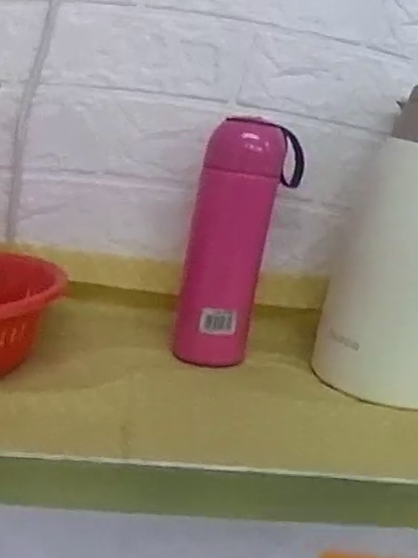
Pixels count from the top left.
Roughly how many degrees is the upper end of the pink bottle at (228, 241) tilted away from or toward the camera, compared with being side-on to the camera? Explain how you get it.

Ends: upper (257, 118); lower (207, 366)
Axis, lower to upper (right, down, forward): [0.15, -0.98, -0.16]
Result: 6 degrees toward

